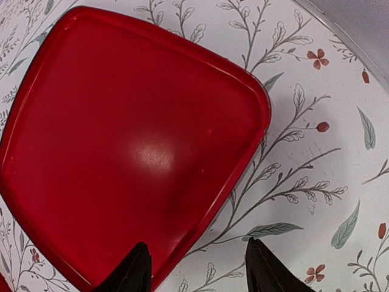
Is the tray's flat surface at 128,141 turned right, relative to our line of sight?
no
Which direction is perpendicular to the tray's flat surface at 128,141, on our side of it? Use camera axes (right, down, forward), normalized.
(-0.18, -0.04, -0.98)
